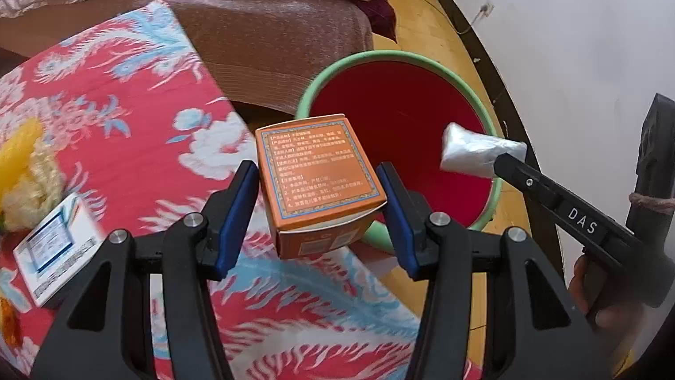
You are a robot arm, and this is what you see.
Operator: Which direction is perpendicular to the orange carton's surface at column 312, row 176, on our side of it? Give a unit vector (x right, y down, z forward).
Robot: [0.08, -0.38, -0.92]
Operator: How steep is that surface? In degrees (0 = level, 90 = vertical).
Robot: 8 degrees.
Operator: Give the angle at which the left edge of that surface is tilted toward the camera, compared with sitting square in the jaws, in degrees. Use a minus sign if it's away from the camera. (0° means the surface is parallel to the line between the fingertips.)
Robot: 1
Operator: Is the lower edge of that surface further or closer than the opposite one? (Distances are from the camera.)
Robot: Closer.
